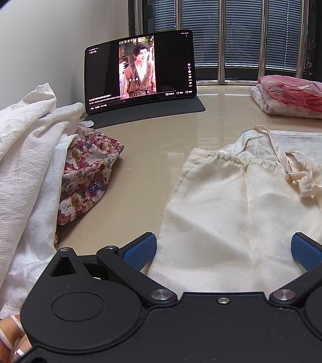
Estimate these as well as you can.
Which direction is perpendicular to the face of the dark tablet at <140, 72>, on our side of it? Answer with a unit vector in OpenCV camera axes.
[-0.06, 0.26, -0.96]
